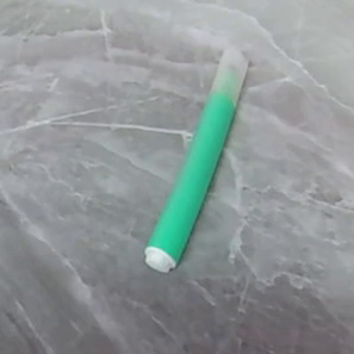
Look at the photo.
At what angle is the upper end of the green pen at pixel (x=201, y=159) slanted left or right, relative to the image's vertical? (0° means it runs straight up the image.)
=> right by 20°
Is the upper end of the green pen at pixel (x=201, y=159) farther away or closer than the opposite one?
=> farther away
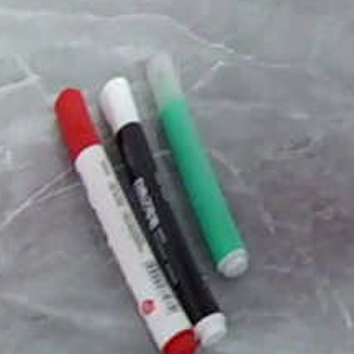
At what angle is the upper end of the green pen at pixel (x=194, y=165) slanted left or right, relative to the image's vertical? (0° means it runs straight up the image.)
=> left by 21°
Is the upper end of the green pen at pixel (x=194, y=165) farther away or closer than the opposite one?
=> farther away
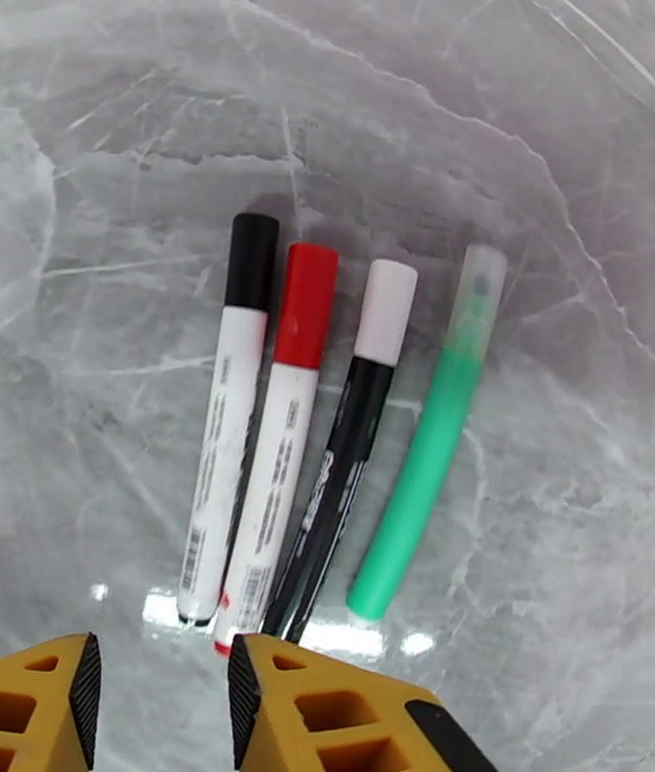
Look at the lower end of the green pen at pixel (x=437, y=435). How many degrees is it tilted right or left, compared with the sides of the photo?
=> left by 19°
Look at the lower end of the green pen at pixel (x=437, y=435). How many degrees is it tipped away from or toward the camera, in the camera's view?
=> away by 5°
